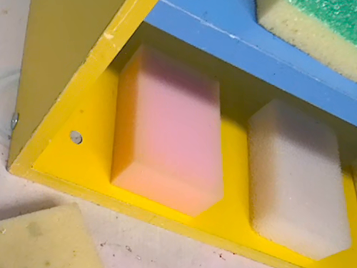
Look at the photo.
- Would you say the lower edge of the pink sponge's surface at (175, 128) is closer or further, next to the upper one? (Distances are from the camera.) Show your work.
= Normal (right, down, forward): x=0.58, y=-0.50, z=-0.64
Result: closer
